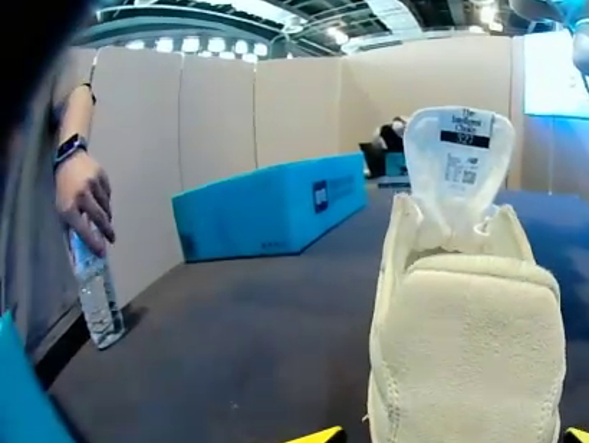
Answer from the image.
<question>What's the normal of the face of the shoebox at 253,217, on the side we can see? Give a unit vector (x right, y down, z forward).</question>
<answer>[-0.48, 0.30, -0.83]</answer>
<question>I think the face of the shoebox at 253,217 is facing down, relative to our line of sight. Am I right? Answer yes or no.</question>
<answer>Yes</answer>
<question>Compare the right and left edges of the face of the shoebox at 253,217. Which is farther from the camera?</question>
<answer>The left edge</answer>
